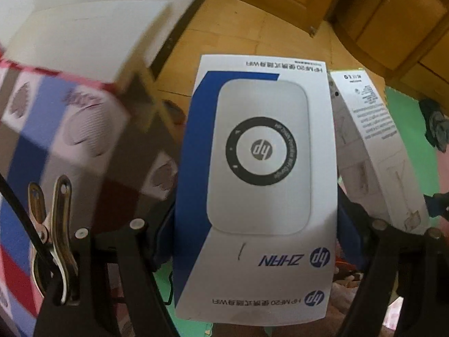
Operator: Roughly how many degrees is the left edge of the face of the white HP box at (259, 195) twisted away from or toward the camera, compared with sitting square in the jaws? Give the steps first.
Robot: Normal (right, down, forward): (-0.09, -0.17, -0.98)
Line between the fingertips: (0.99, 0.02, -0.14)
Result: 3° toward
